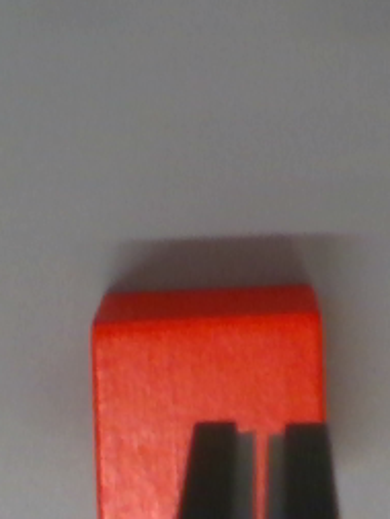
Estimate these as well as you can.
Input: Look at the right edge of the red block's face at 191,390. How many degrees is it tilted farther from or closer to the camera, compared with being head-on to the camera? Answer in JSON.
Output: {"direction": "closer", "degrees": 2}
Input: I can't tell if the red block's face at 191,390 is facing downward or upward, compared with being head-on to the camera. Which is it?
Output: Down.
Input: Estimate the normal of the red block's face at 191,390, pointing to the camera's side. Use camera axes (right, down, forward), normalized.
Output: (-0.03, 0.19, -0.98)
